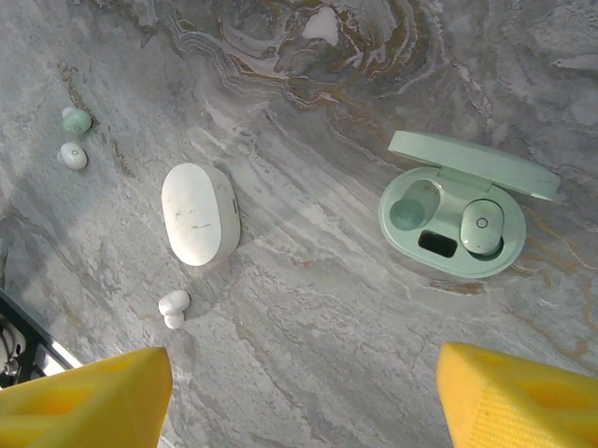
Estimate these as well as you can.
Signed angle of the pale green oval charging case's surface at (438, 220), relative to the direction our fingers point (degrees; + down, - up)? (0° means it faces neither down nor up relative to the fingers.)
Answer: -24
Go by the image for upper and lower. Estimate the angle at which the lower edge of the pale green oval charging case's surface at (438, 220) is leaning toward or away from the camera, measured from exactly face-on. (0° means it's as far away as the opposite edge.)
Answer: 1° away
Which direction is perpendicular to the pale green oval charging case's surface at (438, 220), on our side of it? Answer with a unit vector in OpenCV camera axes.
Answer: x=-0.44, y=0.02, z=-0.90
